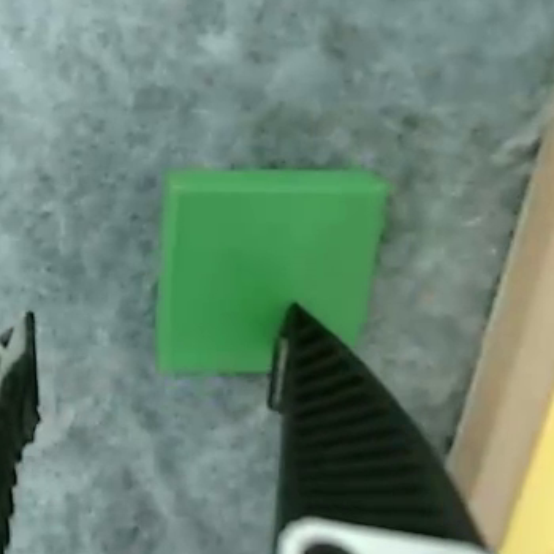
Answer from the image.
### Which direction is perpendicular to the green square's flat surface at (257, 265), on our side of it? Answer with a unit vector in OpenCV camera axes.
x=0.28, y=0.39, z=-0.88

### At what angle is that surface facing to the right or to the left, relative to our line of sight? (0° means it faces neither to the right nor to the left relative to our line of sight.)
right by 16°

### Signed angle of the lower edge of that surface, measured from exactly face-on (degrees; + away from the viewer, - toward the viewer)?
23

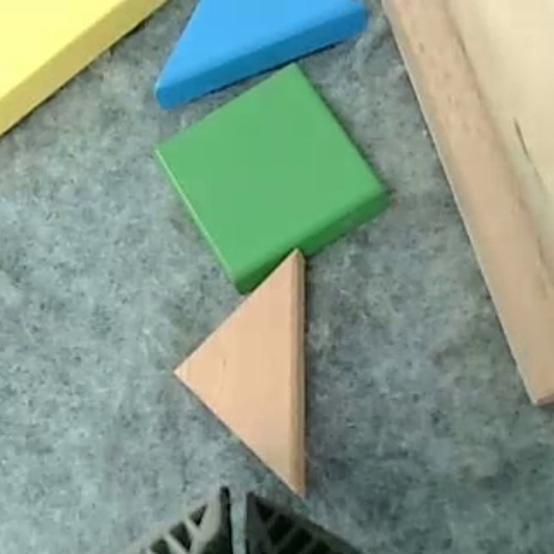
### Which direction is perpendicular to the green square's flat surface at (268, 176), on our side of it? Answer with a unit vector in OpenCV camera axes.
x=-0.14, y=-0.37, z=-0.92

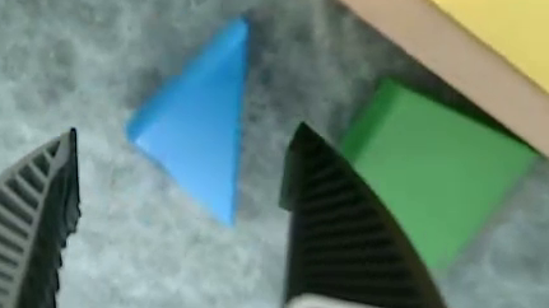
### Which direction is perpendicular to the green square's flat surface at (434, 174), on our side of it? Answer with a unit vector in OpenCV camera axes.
x=0.17, y=0.49, z=-0.85

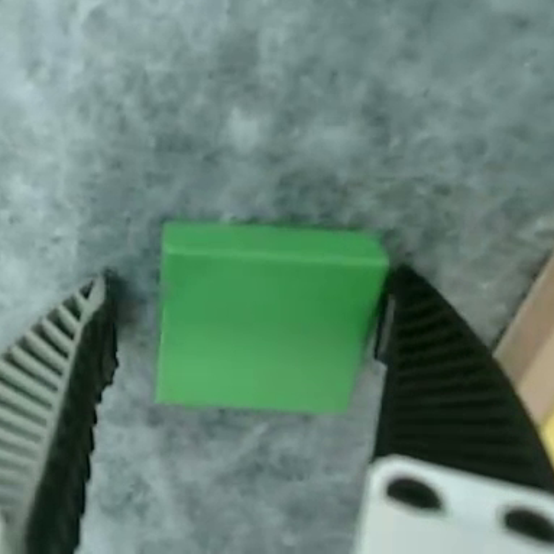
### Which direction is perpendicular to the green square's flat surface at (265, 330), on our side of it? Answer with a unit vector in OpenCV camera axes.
x=0.11, y=0.61, z=-0.78

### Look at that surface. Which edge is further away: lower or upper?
lower

